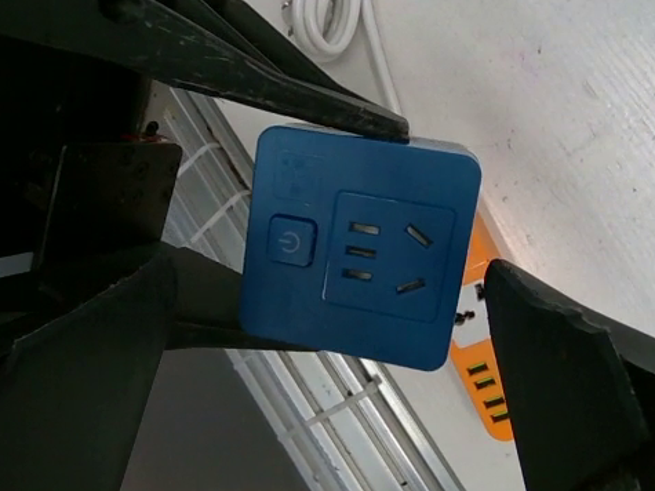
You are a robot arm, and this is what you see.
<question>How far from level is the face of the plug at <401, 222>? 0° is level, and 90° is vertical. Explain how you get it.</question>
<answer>Normal (right, down, forward): x=-0.20, y=0.22, z=-0.96
Up: x=-0.44, y=0.18, z=-0.88
Result: 15 degrees.</answer>
